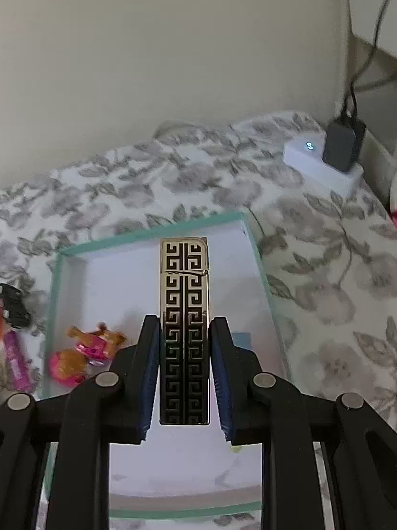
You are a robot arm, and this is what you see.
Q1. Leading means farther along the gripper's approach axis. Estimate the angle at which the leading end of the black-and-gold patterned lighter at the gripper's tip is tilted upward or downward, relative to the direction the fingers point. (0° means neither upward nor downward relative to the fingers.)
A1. upward by 55°

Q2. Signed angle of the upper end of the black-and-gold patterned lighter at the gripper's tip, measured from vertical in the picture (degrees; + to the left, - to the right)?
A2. -1

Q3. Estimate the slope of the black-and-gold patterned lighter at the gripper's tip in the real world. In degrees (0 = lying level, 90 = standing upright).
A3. 15°

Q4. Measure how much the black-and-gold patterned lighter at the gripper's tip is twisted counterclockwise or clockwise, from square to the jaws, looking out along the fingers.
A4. clockwise by 2°

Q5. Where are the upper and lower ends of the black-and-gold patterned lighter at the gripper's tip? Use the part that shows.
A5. [187, 237] and [183, 424]

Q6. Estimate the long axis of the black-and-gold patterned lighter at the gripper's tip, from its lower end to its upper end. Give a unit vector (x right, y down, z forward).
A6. [0.01, -0.96, 0.29]

